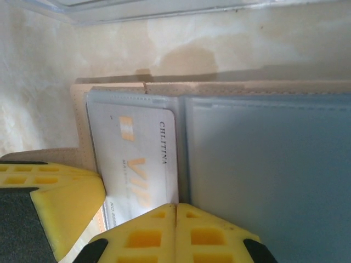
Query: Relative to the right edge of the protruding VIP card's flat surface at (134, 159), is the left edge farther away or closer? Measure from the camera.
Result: farther away
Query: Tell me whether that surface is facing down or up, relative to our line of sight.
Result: down
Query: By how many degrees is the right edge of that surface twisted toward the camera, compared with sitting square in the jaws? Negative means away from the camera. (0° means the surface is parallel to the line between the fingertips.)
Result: 38
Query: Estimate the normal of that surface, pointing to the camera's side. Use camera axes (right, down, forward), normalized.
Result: x=-0.61, y=0.23, z=-0.76
